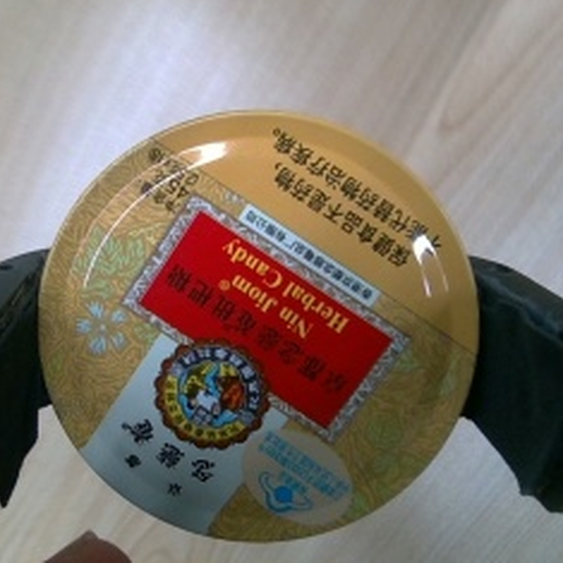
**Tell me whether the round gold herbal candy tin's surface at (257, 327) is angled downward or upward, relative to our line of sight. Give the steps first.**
Normal (right, down, forward): (0.09, 0.13, -0.99)
Result: downward

